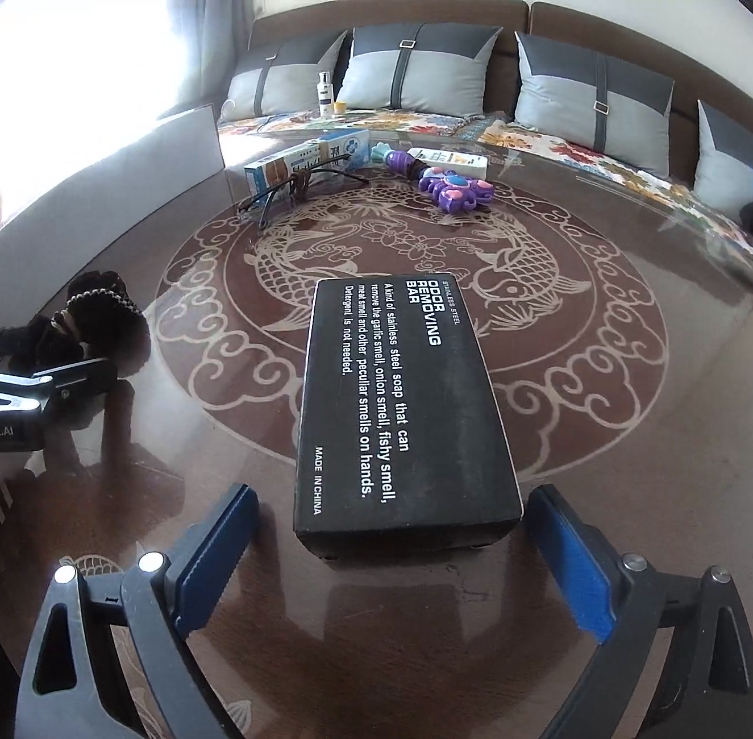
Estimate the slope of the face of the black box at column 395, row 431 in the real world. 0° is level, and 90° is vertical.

0°

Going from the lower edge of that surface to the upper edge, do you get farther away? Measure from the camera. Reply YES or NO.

YES

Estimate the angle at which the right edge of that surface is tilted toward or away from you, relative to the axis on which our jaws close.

toward by 1°

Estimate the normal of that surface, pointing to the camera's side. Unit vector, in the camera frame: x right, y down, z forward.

x=-0.04, y=-0.64, z=-0.77

